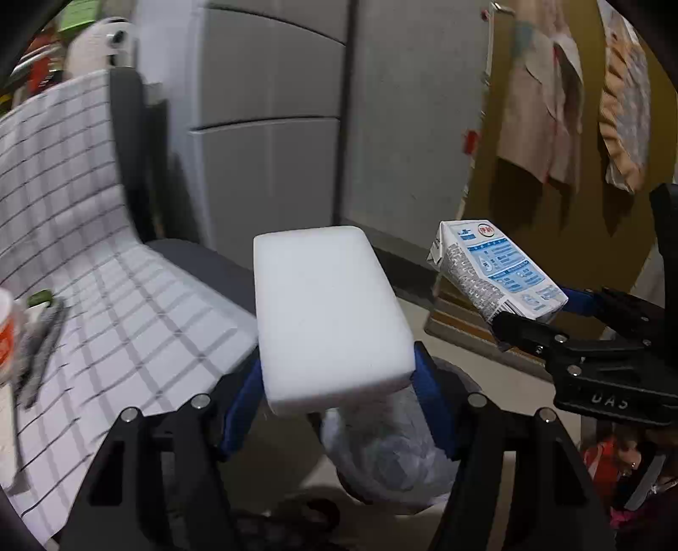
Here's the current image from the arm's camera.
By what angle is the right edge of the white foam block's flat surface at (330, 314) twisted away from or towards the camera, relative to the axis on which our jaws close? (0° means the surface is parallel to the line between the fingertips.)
Away by 3°.
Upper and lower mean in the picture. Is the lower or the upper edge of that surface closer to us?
Lower.
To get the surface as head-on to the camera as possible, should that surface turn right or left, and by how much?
Turn it left by 3°.
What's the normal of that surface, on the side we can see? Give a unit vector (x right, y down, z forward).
[0.07, -0.67, -0.74]
